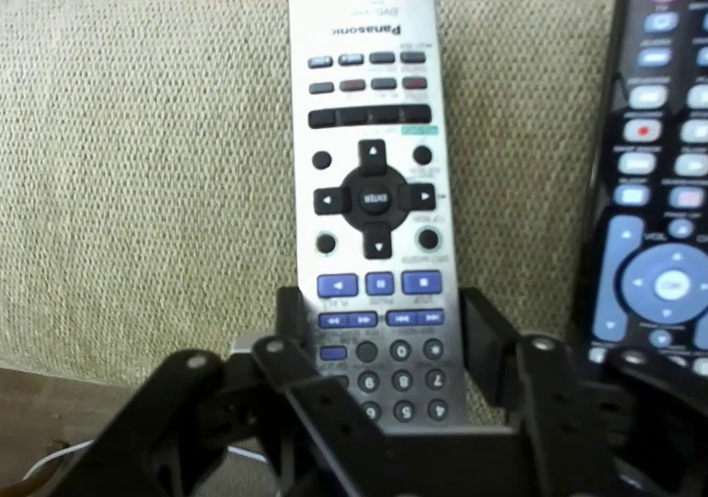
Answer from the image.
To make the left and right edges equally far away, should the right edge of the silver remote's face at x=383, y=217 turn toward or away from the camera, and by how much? turn it 7° toward the camera
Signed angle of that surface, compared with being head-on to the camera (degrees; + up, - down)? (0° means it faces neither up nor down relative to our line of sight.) 10
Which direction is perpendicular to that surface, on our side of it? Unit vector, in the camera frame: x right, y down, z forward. [0.06, -0.11, -0.99]
